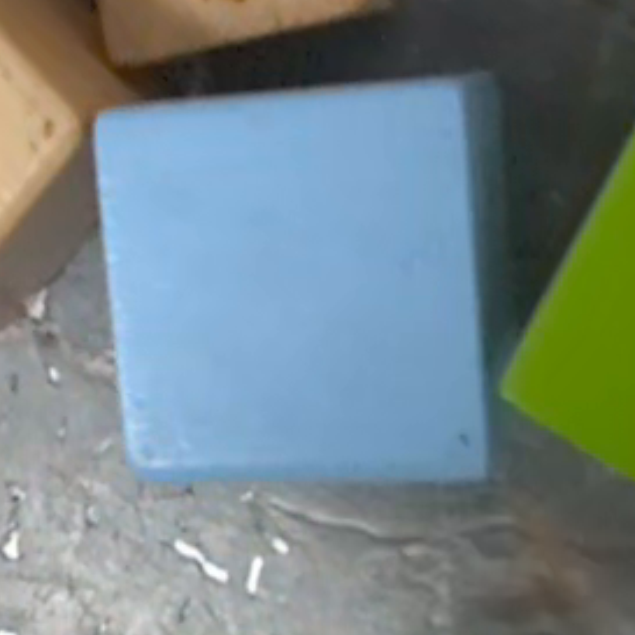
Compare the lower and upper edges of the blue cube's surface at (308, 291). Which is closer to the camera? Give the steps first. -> Normal (right, down, forward): [-0.19, 0.19, -0.96]
Result: The upper edge.
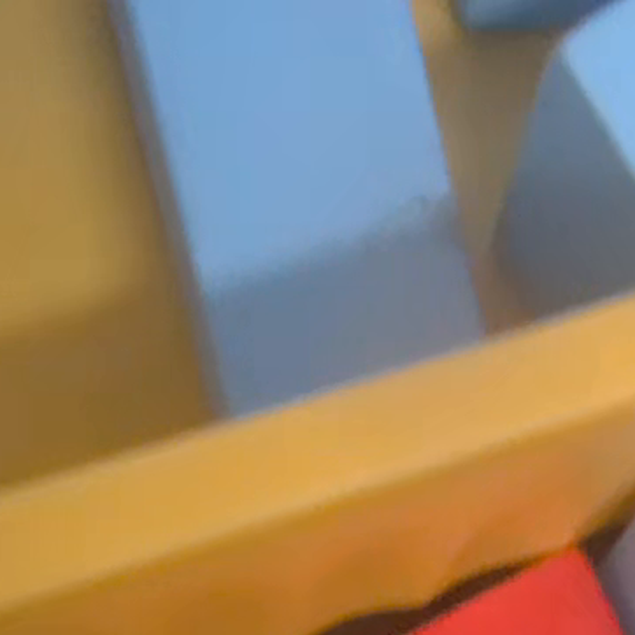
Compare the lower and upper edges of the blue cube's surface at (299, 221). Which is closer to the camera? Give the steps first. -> Normal (right, down, forward): [0.08, -0.48, -0.87]
Result: The lower edge.
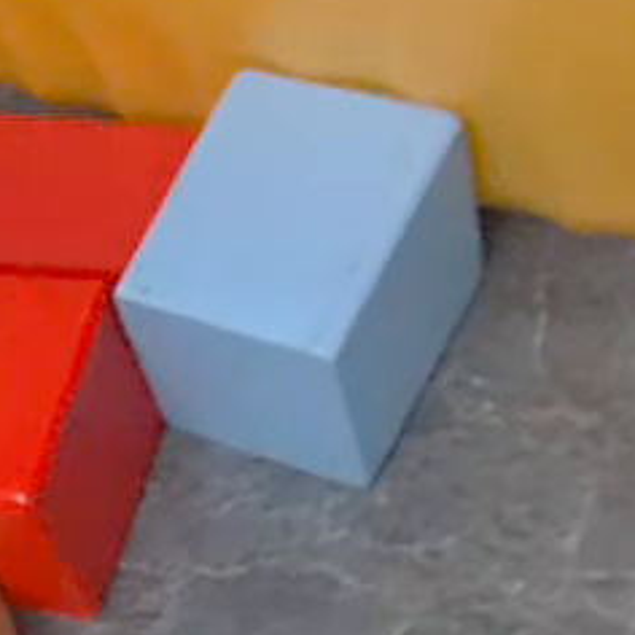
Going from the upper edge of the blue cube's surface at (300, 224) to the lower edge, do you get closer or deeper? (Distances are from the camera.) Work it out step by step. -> Normal (right, down, forward): [-0.20, -0.54, -0.82]
Result: Closer.
